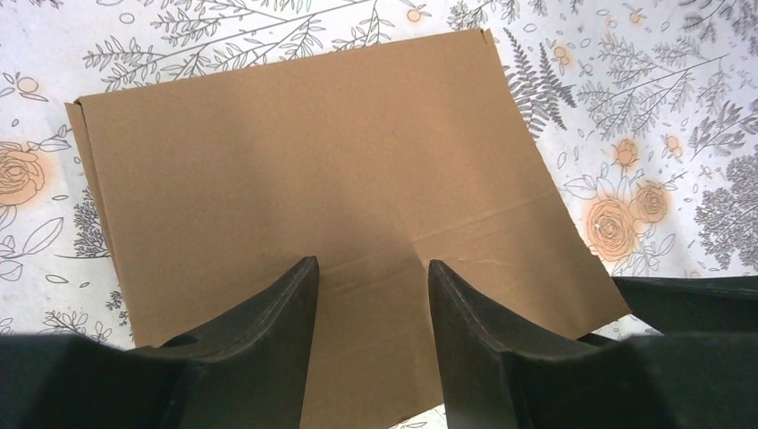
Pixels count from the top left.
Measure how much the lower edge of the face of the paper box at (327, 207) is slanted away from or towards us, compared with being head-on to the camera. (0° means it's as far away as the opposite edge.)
14° towards us
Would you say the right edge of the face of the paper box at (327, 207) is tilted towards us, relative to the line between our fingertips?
no
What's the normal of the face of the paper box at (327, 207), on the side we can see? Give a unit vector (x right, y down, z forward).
[0.19, -0.23, -0.95]
